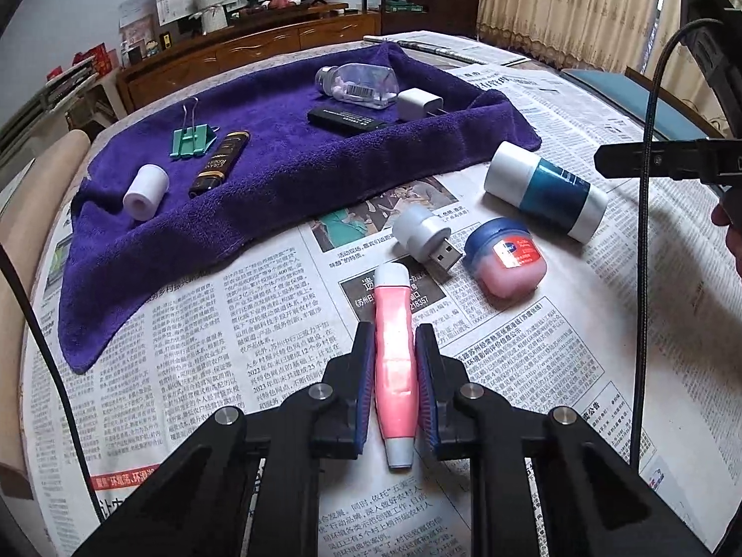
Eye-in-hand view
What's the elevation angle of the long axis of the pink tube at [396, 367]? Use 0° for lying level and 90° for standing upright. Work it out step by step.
Ends: lower [398, 471]; upper [393, 262]
Axis, upper to lower (right, down, forward): [-0.02, 0.87, -0.50]
Up: [-0.02, -0.55, -0.84]
Result: 3°
